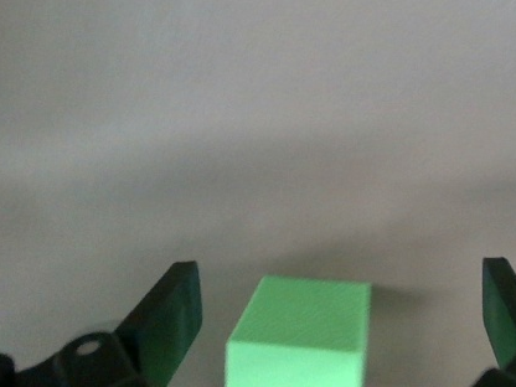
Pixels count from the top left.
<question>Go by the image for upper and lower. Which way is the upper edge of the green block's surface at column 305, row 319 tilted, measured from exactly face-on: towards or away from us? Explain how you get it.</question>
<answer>Normal (right, down, forward): x=0.04, y=-0.96, z=-0.28
Result: away</answer>
